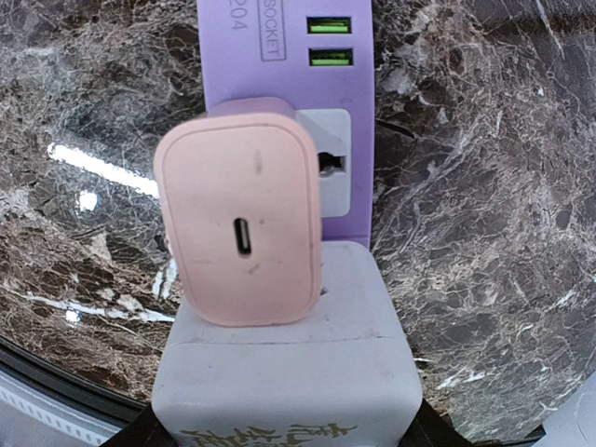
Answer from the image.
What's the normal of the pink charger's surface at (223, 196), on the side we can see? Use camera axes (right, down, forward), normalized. x=0.05, y=0.43, z=-0.90
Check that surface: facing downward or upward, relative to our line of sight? down
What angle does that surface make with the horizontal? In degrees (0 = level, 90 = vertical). 1°
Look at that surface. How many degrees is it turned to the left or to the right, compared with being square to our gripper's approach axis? right by 2°
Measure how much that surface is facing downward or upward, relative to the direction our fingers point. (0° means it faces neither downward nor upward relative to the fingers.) 0°
